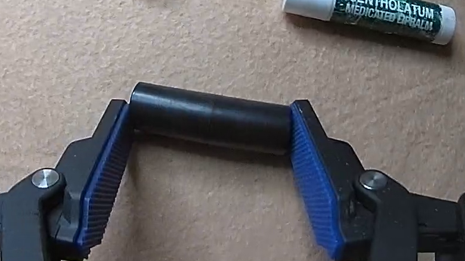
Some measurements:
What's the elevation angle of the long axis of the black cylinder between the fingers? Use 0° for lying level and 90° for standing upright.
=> 2°
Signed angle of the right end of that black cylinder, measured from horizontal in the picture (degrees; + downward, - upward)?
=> 10
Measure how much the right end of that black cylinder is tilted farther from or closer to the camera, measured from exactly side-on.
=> 6° closer
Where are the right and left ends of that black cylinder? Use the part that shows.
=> (292, 133) and (128, 104)
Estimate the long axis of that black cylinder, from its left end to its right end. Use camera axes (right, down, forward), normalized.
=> [0.99, 0.17, -0.03]
